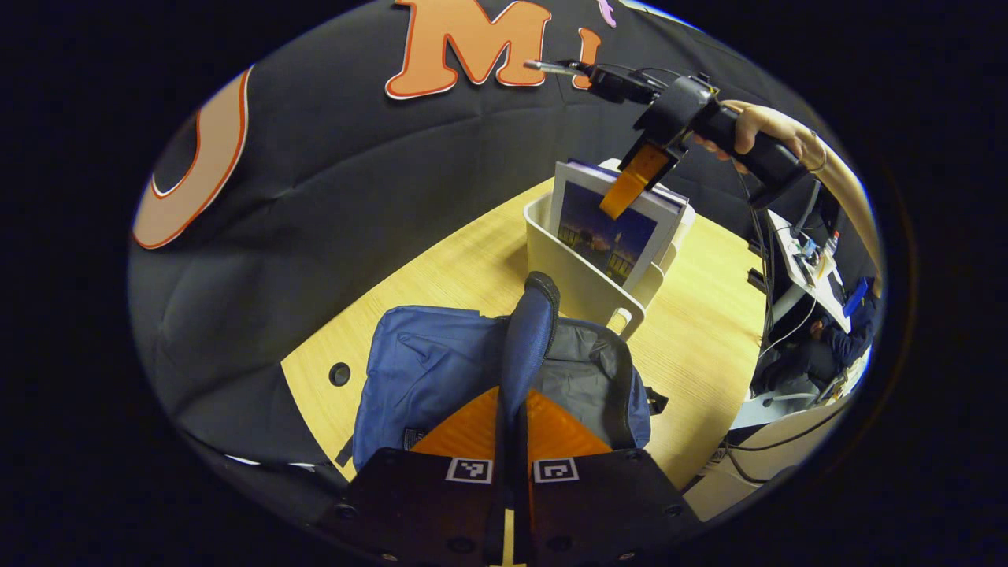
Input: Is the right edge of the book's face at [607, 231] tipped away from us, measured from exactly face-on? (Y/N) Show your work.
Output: Normal (right, down, forward): [-0.74, 0.55, -0.40]
Result: N
